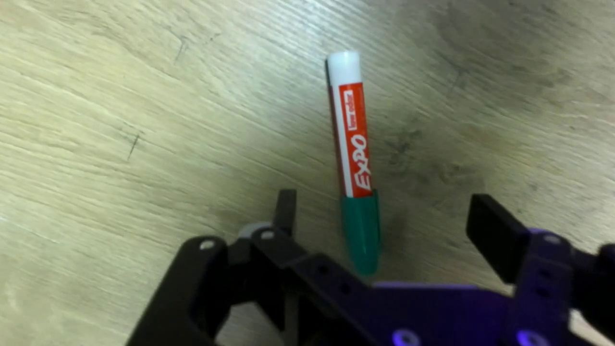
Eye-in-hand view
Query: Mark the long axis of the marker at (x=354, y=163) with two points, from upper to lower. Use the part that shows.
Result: (x=340, y=51) and (x=369, y=274)
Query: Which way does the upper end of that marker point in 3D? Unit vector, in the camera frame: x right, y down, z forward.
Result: (-0.15, -0.97, -0.17)
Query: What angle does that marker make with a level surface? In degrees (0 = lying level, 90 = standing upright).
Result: 2°
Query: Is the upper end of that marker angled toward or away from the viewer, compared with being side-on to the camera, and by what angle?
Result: 10° toward
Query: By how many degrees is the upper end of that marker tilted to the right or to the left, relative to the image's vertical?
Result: 7° left
